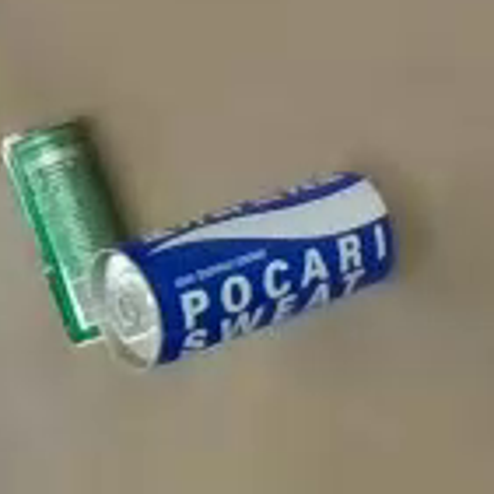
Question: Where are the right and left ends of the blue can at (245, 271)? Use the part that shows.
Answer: (389, 218) and (101, 322)

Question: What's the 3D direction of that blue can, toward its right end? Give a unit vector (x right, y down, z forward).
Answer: [0.81, -0.29, 0.51]

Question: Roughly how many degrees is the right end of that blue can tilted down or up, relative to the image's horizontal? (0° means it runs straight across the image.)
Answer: 20 deg up

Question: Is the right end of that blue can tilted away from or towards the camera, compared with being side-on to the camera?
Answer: Away

